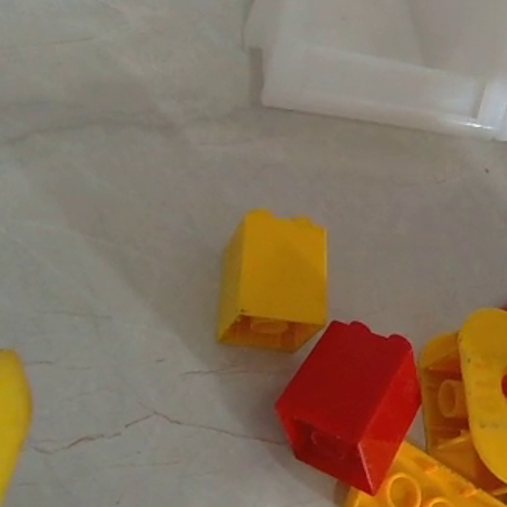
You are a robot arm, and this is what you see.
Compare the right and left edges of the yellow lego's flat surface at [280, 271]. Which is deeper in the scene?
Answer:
right
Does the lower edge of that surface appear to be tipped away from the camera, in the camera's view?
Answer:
no
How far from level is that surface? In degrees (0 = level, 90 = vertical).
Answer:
1°
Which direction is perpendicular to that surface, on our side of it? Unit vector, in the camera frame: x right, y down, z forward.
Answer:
x=0.27, y=-0.41, z=-0.87
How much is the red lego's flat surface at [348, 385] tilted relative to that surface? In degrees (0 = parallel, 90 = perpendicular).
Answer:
33°
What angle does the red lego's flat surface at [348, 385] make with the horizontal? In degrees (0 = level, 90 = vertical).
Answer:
34°
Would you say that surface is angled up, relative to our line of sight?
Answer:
yes
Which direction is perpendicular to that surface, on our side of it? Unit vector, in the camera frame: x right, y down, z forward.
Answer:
x=-0.19, y=-0.70, z=-0.69
